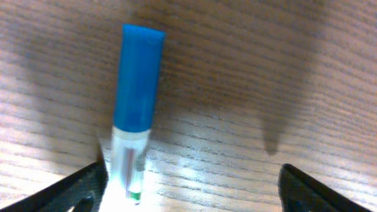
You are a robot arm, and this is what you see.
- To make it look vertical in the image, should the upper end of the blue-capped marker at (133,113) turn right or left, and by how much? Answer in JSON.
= {"turn": "left", "degrees": 6}
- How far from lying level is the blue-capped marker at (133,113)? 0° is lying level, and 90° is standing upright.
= 5°.
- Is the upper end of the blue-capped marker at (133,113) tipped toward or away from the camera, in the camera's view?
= Toward.
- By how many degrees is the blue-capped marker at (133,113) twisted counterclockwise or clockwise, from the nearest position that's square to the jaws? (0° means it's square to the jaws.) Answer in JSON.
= {"direction": "clockwise", "degrees": 10}
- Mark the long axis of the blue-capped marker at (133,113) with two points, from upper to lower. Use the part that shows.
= (143,27) and (123,203)
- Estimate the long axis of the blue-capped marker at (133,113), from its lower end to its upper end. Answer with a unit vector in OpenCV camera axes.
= x=0.18, y=-0.95, z=-0.27
